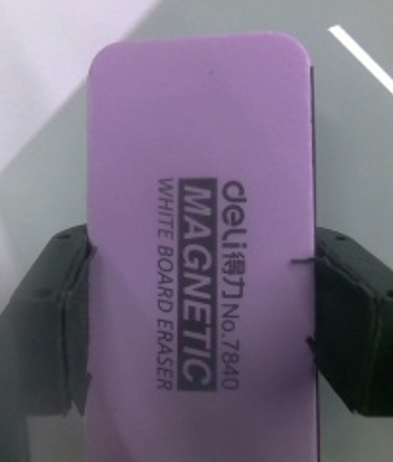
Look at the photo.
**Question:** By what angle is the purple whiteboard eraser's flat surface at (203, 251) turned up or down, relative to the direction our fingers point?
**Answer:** up by 23°

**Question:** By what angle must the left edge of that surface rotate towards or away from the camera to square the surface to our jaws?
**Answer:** turn it towards the camera by 7°

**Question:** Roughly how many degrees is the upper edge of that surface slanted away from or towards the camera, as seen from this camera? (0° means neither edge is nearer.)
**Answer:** away from the camera by 2°

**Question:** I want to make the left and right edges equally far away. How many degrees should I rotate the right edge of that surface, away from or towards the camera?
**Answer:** turn it away from the camera by 1°

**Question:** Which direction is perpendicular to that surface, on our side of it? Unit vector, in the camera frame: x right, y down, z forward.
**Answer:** x=-0.03, y=-0.09, z=-1.00

